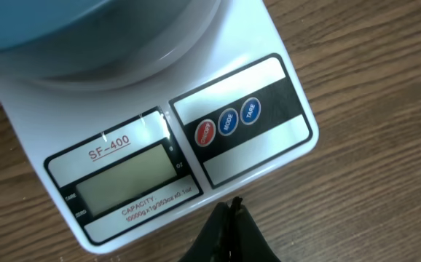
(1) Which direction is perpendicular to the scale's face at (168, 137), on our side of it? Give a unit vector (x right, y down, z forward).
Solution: x=0.03, y=0.06, z=-1.00
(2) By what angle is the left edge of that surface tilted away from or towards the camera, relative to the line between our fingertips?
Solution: 7° towards
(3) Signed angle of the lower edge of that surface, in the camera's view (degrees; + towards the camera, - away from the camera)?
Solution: -5
